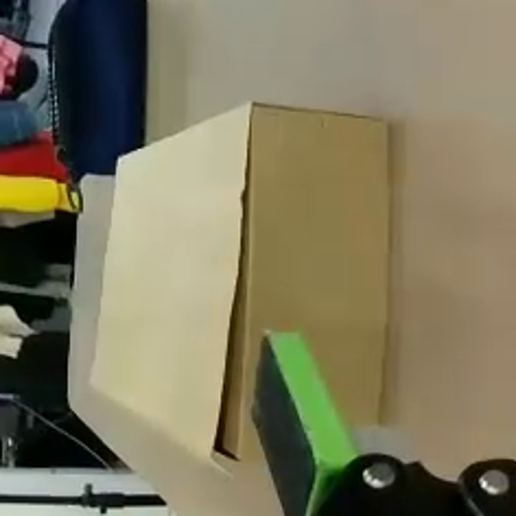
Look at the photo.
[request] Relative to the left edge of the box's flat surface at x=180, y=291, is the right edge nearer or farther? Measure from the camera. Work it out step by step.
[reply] Normal (right, down, forward): [-0.89, -0.06, -0.44]
Result: Nearer
